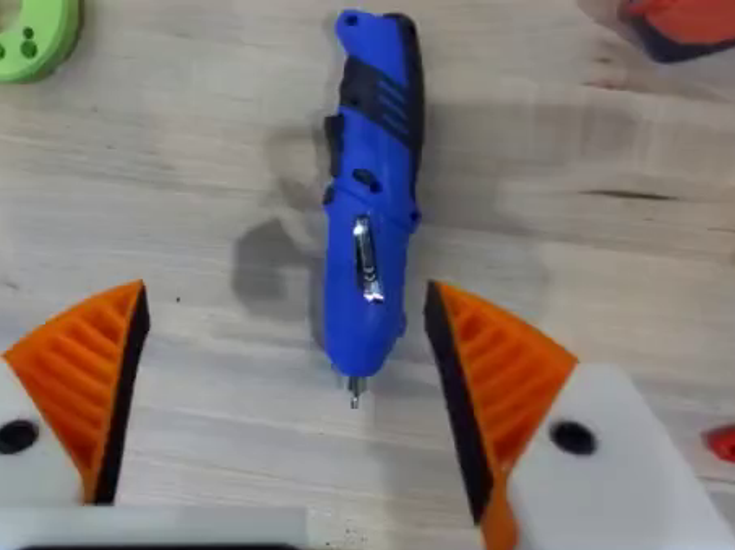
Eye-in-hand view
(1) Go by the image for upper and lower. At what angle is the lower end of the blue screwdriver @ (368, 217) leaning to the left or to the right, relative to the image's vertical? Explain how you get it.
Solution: Ends: lower (353, 407); upper (384, 11)
Result: to the left by 4°
